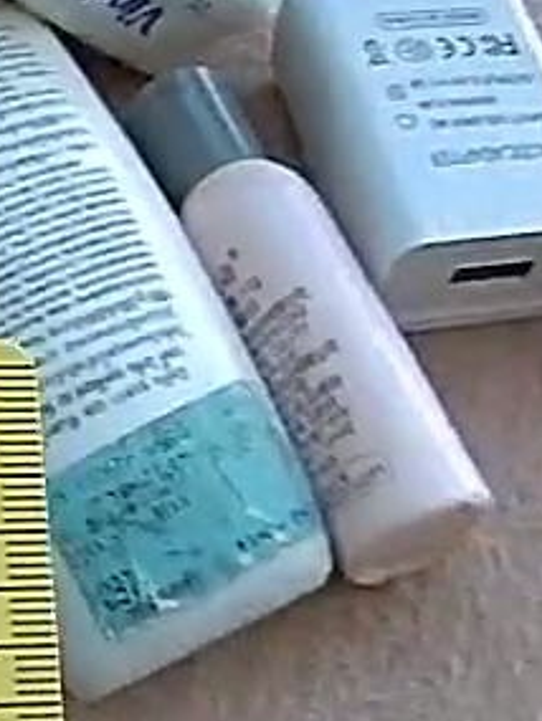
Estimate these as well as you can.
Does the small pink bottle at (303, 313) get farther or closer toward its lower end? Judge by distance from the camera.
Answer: Closer
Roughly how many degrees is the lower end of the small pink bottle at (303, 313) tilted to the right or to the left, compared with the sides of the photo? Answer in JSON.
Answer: {"direction": "right", "degrees": 30}
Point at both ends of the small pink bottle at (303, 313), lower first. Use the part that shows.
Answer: (436, 560) and (158, 72)
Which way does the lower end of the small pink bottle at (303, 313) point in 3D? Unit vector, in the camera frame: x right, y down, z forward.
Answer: (0.43, 0.78, -0.45)
